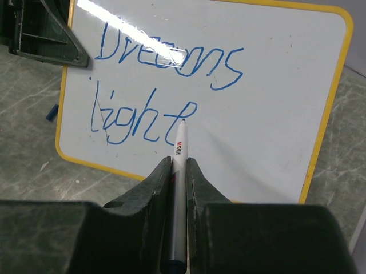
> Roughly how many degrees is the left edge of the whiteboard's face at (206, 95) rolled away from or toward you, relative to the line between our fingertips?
Away from me by 12°
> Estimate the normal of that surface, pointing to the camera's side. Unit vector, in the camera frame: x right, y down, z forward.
(-0.24, 0.12, -0.96)
